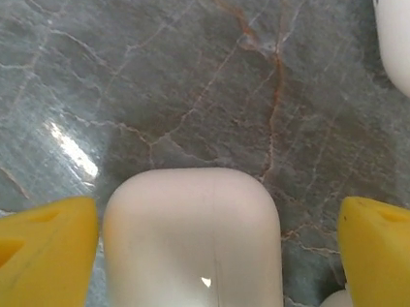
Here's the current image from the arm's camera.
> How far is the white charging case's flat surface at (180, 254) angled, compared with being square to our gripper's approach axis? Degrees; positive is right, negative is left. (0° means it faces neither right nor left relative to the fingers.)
-1
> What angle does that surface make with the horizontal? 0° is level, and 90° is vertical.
5 degrees.
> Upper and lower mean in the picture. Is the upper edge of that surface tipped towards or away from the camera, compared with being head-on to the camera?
Towards the camera.
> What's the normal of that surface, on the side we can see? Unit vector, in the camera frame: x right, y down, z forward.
x=-0.05, y=0.27, z=-0.96
